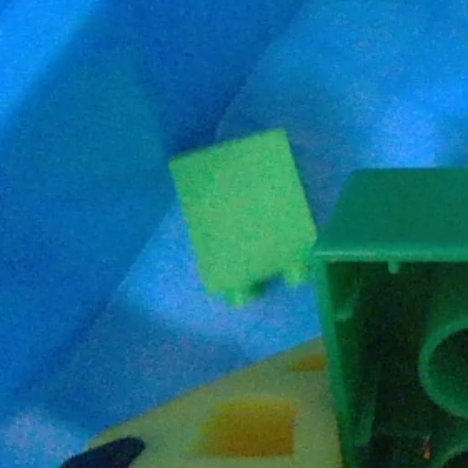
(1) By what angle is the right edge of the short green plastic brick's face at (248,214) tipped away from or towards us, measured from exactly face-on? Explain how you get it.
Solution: Normal (right, down, forward): x=-0.10, y=-0.06, z=-0.99
Result: Towards us by 5°.
